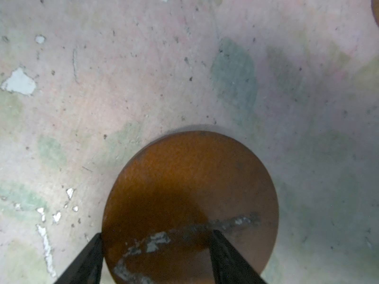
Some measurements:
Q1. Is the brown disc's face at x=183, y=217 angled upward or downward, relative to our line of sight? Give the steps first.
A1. Normal (right, down, forward): [0.34, 0.08, -0.94]
Result: down

